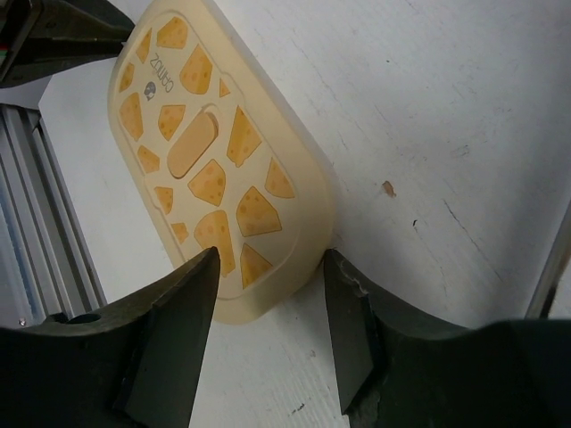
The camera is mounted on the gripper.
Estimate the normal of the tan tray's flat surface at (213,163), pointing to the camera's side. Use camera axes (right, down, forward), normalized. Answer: (-0.55, 0.01, -0.84)
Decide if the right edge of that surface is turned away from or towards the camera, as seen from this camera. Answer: towards the camera
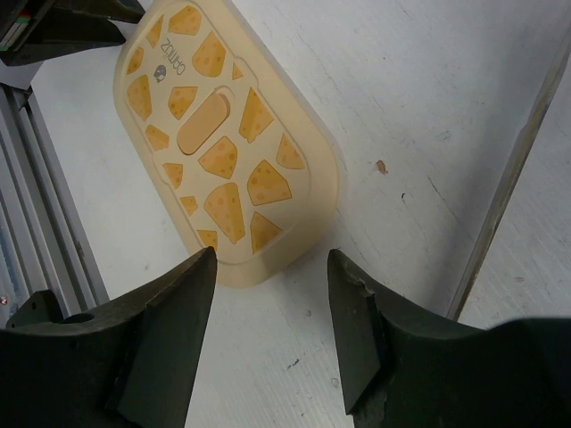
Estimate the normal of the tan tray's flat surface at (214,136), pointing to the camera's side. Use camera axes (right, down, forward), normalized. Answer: (-0.44, -0.02, -0.90)
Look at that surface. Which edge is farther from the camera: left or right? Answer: the left edge
